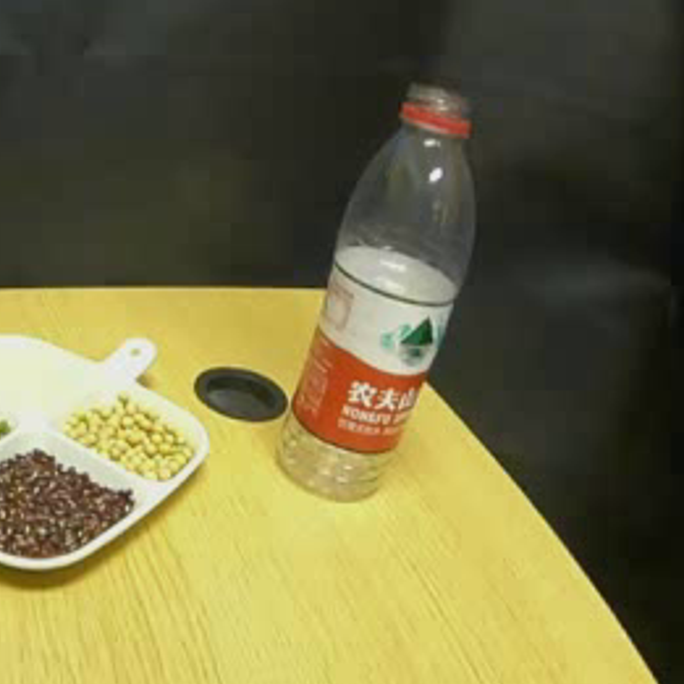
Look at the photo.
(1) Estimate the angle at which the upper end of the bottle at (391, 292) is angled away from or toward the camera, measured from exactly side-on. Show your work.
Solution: Ends: upper (437, 87); lower (318, 493)
Axis, lower to upper (right, down, forward): x=0.29, y=-0.91, z=-0.28
Result: 13° toward
